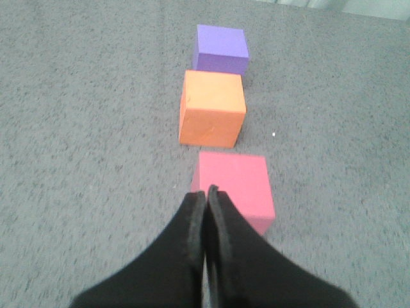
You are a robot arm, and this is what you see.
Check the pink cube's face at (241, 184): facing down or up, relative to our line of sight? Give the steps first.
Normal (right, down, forward): x=0.14, y=-0.60, z=-0.79
Result: up
